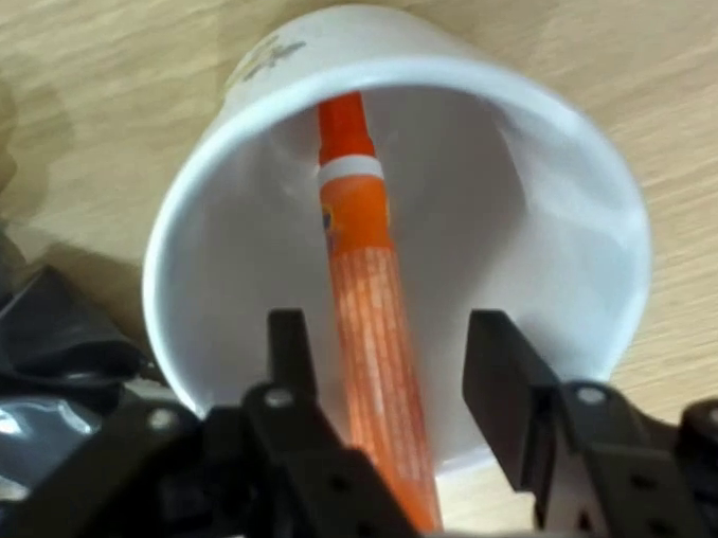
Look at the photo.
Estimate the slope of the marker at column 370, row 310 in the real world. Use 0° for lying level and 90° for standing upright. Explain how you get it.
Ends: upper column 334, row 96; lower column 408, row 534
Axis, lower to upper (right, down, forward): (-0.15, -0.91, 0.39)
Up: (0.14, 0.51, -0.85)
Result: 54°
